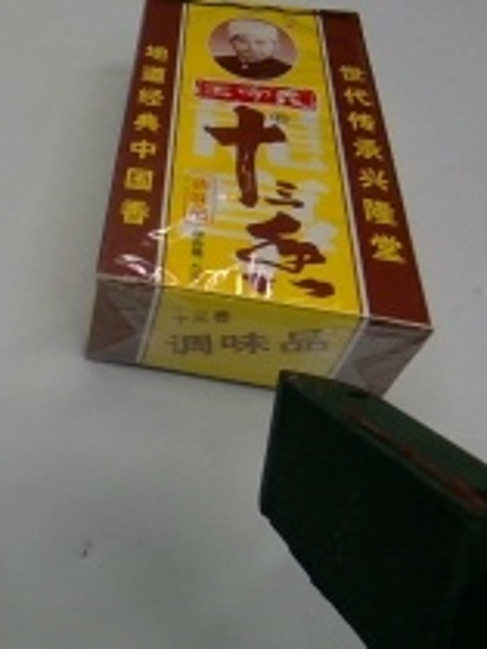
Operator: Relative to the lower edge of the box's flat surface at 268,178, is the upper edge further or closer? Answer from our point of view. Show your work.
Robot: Normal (right, down, forward): [0.28, -0.65, -0.70]
Result: Further.
